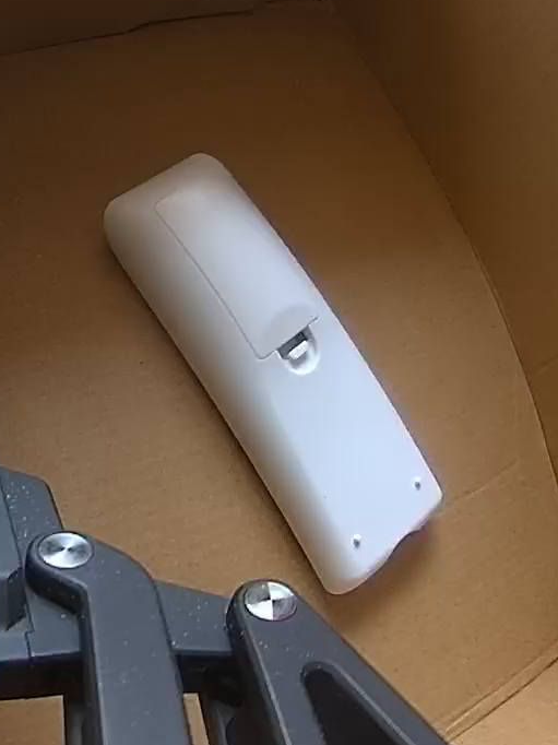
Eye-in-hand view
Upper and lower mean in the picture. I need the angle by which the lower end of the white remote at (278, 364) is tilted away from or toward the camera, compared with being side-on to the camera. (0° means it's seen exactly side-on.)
2° away.
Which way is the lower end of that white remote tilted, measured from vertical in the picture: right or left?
Right.
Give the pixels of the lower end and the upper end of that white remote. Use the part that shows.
(389, 564) and (145, 174)
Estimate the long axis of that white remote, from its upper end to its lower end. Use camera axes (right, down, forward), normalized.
x=0.56, y=0.83, z=0.04
